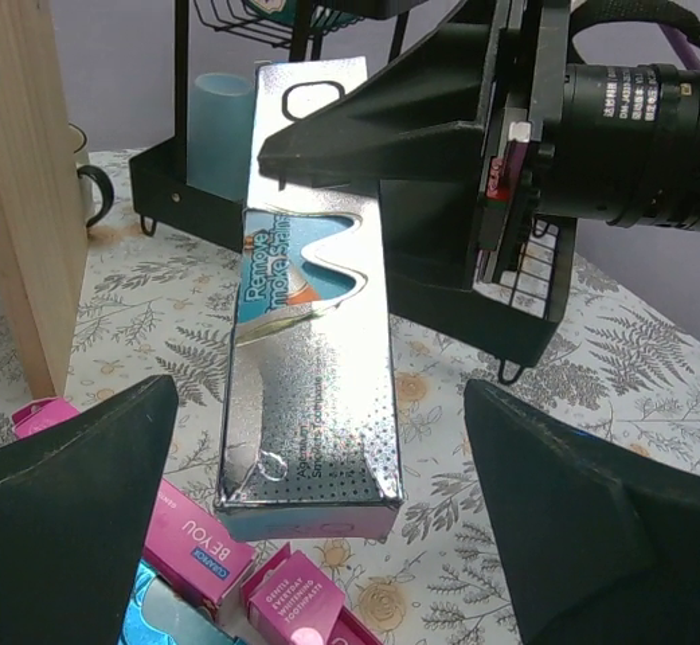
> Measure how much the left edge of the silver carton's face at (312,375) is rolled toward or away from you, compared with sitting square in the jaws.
Away by 5 degrees
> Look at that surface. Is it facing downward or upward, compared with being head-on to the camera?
Up
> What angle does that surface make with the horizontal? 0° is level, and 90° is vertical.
19 degrees
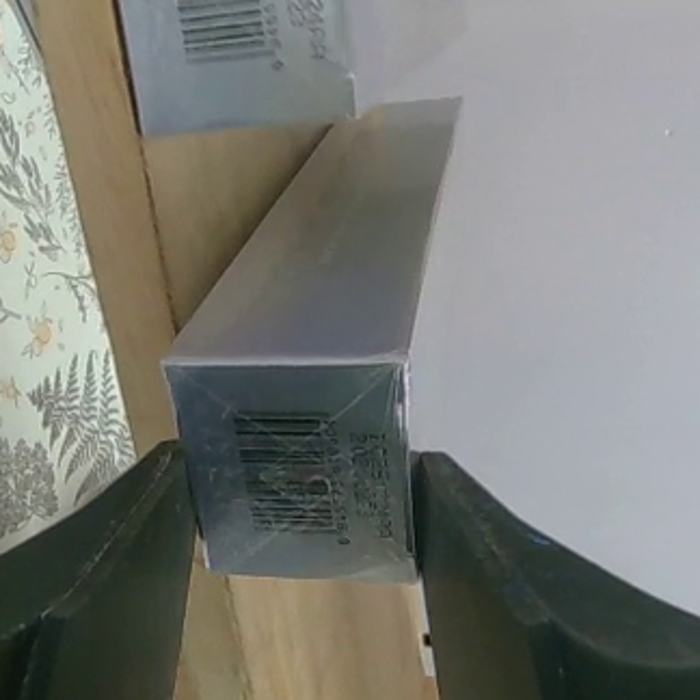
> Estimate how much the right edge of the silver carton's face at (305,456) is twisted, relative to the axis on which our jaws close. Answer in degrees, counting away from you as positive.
-10
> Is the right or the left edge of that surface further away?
Left
